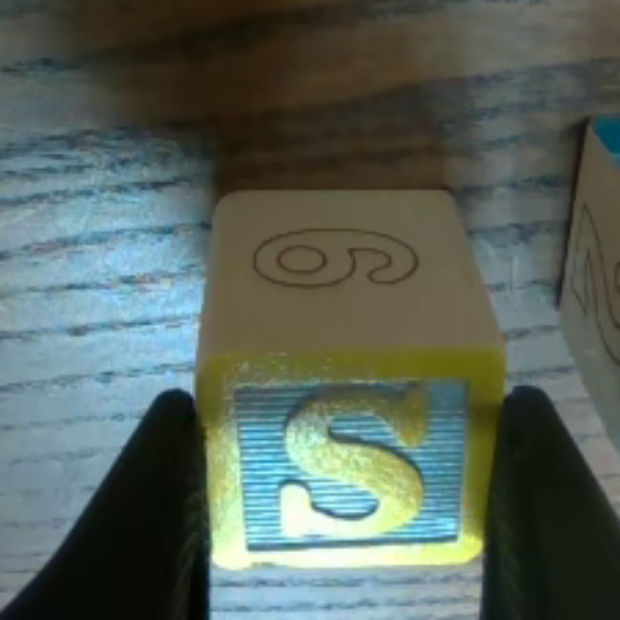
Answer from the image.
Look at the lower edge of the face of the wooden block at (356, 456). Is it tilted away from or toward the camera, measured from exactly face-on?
Away from the camera.

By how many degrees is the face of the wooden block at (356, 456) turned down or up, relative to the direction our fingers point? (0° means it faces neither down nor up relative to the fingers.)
7° up.

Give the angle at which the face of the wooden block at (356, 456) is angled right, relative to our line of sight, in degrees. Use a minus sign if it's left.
5

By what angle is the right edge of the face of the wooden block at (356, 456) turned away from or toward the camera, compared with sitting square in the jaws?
3° away from the camera.

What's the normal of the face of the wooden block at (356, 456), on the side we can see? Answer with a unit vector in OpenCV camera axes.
x=0.02, y=0.51, z=-0.86

